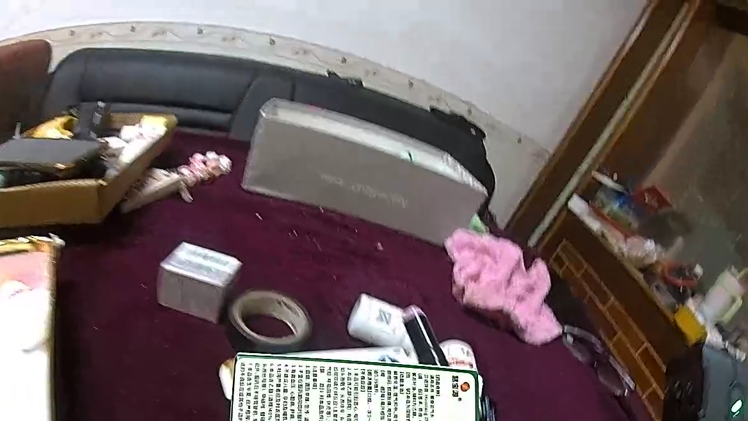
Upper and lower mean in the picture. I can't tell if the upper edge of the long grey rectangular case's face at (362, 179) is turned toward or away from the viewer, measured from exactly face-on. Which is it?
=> toward
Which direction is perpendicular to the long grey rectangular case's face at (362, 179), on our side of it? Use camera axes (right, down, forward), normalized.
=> x=0.11, y=0.43, z=-0.90
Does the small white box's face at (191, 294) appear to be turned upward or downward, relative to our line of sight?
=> down
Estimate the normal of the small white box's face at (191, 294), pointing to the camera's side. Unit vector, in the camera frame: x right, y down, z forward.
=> x=-0.06, y=0.34, z=-0.94
